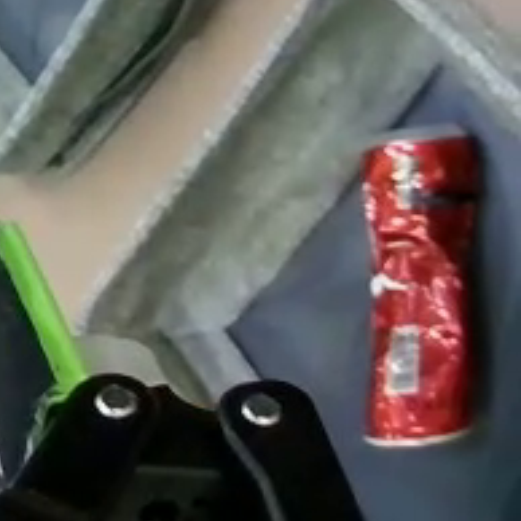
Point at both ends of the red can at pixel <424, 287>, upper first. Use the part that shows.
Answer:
<418, 130> and <418, 444>
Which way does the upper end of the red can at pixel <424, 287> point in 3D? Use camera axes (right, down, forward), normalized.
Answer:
[-0.03, -1.00, 0.05]
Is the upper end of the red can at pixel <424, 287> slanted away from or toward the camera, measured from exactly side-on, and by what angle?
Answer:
1 degree away from the camera.
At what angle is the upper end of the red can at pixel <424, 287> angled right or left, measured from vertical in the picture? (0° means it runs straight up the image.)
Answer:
0 degrees.
